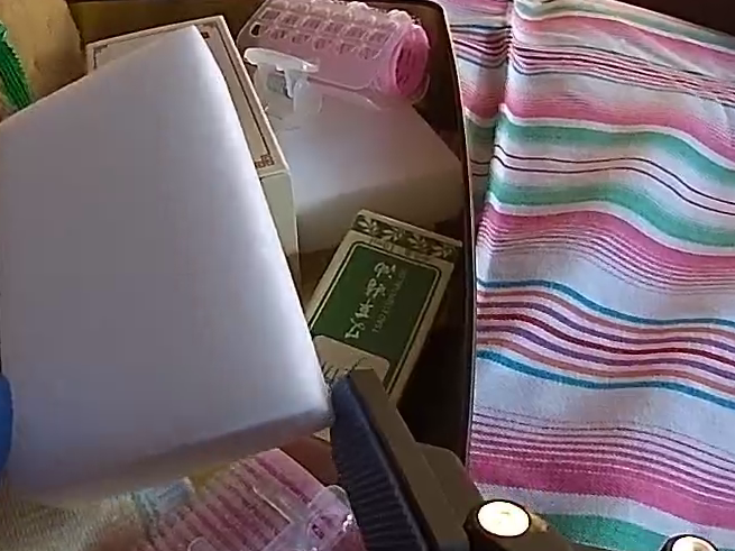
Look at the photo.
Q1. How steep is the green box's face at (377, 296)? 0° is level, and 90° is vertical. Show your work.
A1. Normal (right, down, forward): x=0.01, y=-0.60, z=-0.80
Up: x=0.07, y=-0.67, z=-0.74
Result: 6 deg

